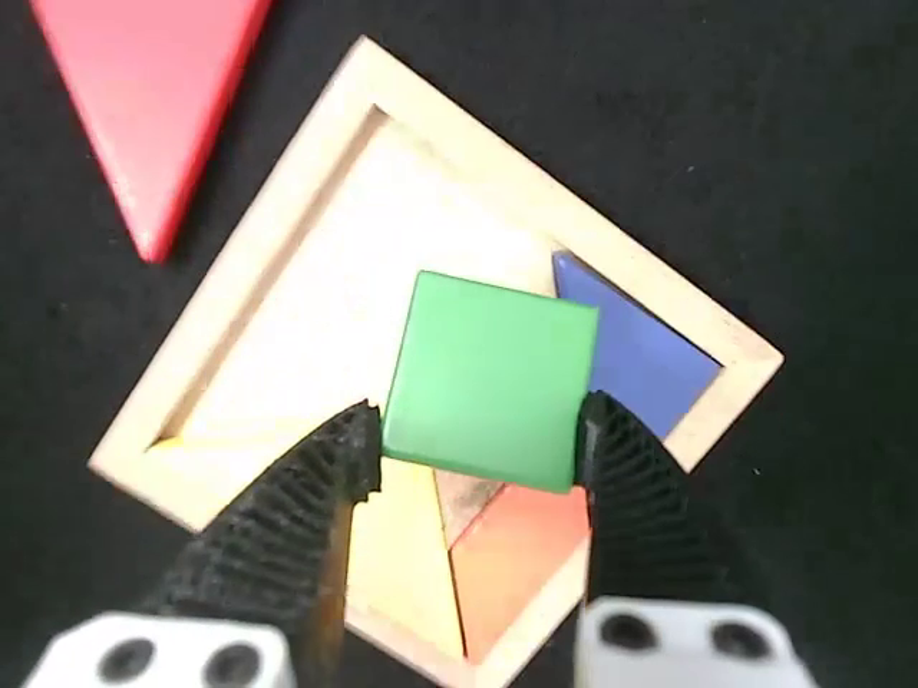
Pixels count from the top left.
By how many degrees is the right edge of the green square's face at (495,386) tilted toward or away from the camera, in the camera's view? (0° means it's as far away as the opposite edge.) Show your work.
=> Normal (right, down, forward): x=0.03, y=-0.19, z=-0.98
Result: away from the camera by 5°
